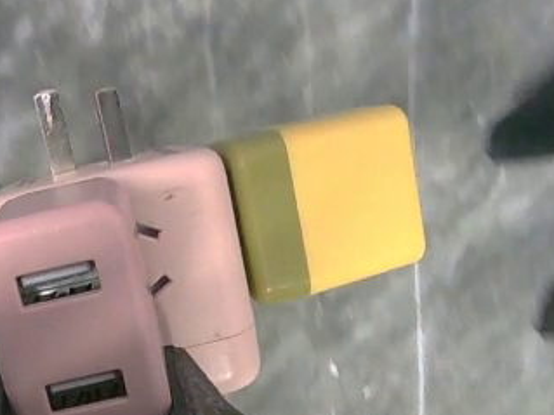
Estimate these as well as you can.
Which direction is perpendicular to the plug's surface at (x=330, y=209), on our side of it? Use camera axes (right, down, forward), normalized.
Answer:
[0.33, 0.11, -0.94]
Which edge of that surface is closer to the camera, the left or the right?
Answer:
the left edge
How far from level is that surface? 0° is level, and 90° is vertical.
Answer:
8°
